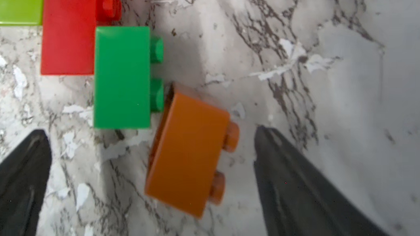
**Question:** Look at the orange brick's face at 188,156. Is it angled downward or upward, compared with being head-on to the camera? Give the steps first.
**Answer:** Normal (right, down, forward): [0.18, 0.27, -0.95]
Result: Down

